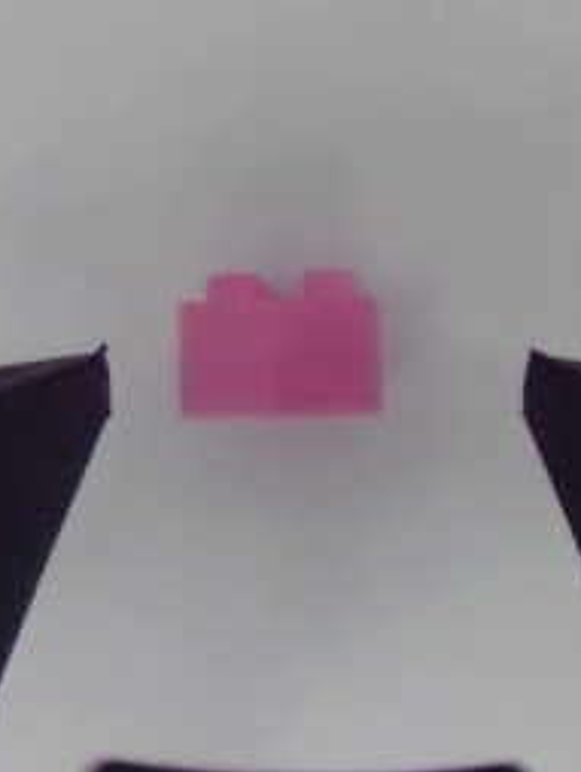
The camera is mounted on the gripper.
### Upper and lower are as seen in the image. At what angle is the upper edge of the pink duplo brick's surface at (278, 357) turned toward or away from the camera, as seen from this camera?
1 deg toward

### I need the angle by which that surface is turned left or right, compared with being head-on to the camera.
6 deg left

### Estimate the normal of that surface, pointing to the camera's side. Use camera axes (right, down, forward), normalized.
(-0.09, 0.06, -0.99)

